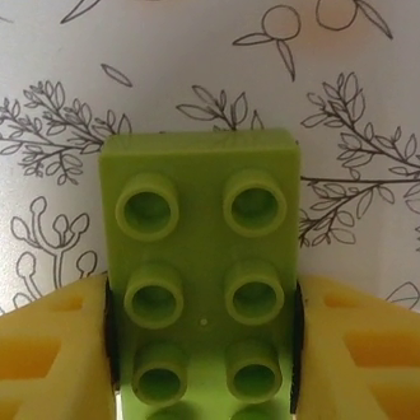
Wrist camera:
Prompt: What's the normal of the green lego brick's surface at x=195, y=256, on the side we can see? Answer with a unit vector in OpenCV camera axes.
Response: x=0.03, y=0.41, z=-0.91

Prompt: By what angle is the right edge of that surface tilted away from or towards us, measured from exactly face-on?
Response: 0°

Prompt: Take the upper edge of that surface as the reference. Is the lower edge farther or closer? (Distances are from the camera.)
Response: Farther

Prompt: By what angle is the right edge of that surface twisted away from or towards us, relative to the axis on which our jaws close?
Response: 0°

